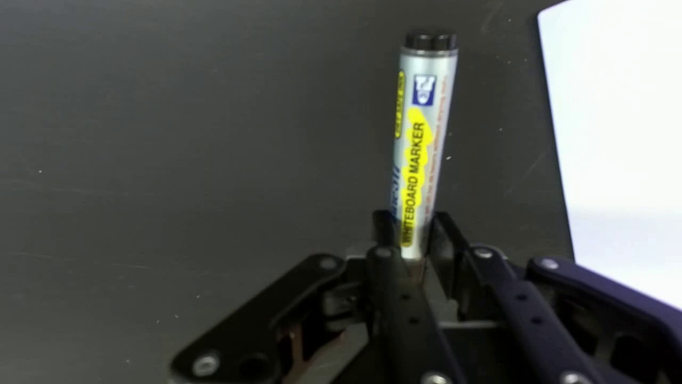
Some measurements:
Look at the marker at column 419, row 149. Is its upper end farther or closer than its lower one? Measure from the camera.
closer

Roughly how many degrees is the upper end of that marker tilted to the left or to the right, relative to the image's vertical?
6 deg right

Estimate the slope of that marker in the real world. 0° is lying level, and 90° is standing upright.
1 deg

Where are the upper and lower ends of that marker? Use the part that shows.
column 432, row 30 and column 406, row 259

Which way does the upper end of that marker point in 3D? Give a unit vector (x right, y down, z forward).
(0.00, -0.85, -0.53)

